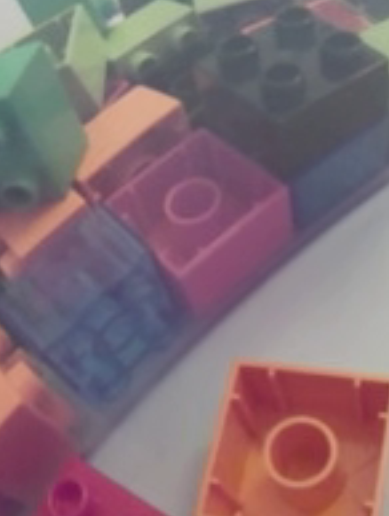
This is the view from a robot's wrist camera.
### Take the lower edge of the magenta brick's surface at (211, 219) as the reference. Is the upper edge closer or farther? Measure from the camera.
Closer.

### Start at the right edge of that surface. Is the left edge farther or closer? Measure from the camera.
Closer.

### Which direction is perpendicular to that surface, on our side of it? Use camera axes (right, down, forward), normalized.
(0.61, 0.55, -0.57)

